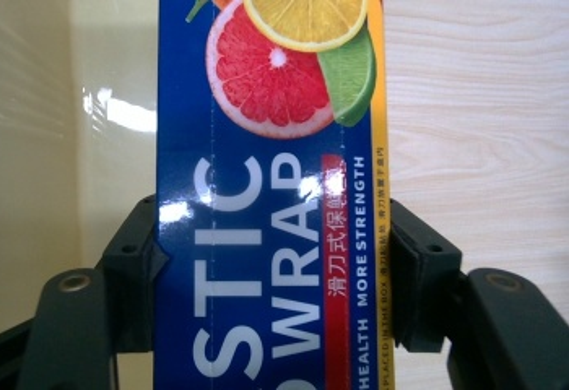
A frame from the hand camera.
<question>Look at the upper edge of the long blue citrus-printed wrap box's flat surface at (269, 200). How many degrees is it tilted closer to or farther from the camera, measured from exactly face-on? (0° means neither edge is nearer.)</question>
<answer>farther by 5°</answer>
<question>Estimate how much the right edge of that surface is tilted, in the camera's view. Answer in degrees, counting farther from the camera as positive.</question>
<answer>7</answer>
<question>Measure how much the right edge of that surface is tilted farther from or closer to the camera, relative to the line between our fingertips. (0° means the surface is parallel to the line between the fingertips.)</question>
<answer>farther by 1°</answer>
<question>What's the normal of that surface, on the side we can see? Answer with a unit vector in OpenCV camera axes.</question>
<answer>[0.17, -0.10, -0.98]</answer>
